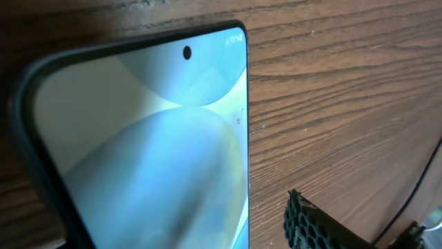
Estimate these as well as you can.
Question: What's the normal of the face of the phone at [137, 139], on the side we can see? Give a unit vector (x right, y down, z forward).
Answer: x=0.61, y=0.26, z=-0.75

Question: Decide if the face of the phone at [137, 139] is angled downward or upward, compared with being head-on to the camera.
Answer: down

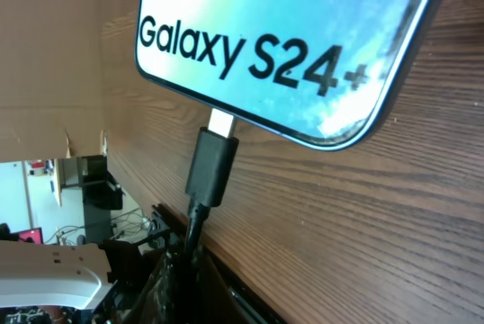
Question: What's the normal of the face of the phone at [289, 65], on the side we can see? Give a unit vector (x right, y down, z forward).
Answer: x=-0.55, y=0.16, z=-0.82

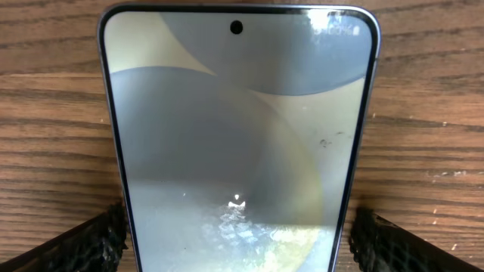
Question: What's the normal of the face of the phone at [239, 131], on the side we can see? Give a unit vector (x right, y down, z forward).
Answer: x=-0.03, y=0.34, z=-0.94

